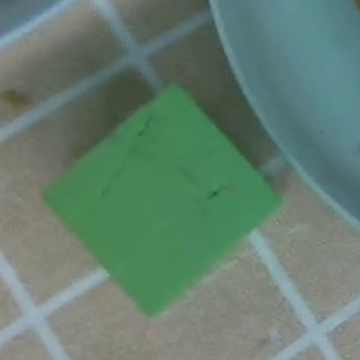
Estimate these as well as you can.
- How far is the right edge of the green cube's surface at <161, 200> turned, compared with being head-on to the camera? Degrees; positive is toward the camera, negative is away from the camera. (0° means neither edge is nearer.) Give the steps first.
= Normal (right, down, forward): x=-0.05, y=-0.04, z=-1.00
Result: 4
